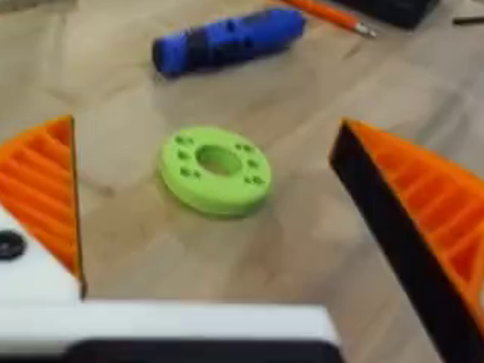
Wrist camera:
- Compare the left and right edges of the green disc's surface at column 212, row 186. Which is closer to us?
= The left edge
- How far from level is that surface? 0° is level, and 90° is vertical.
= 1°
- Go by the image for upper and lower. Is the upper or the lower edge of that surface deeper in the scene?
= The upper edge
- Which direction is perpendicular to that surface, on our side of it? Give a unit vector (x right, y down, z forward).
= (0.29, -0.70, -0.65)
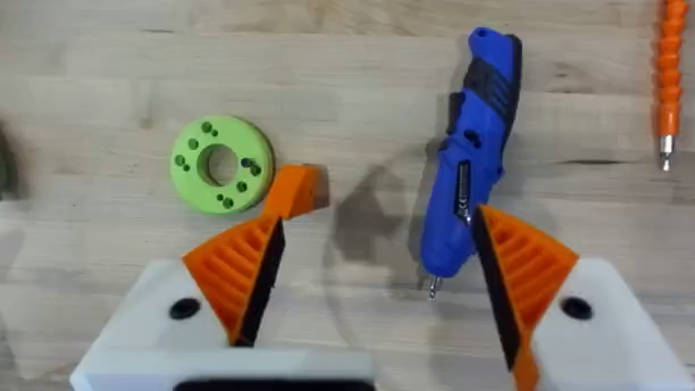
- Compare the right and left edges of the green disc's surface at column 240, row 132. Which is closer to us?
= The right edge
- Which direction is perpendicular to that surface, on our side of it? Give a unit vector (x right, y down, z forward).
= (-0.13, 0.04, -0.99)
